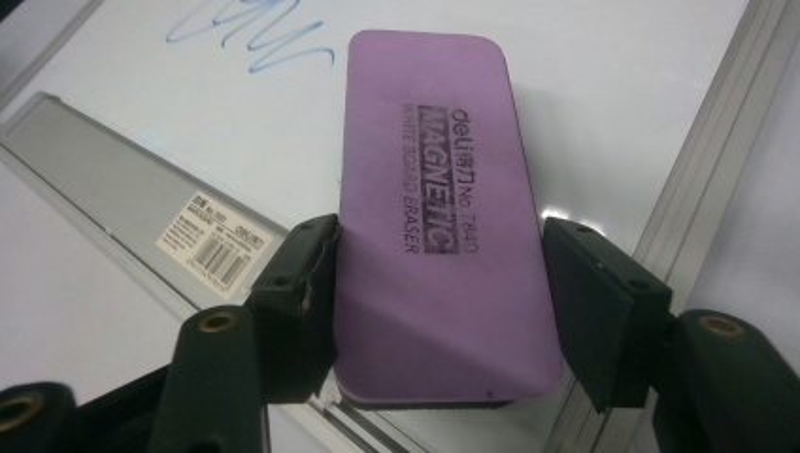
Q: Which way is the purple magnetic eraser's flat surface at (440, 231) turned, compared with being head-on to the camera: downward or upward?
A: up
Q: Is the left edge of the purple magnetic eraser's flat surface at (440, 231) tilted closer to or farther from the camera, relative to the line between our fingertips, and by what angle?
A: 3° closer
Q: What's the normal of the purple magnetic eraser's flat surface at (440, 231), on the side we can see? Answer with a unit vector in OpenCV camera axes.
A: [0.06, -0.45, -0.89]
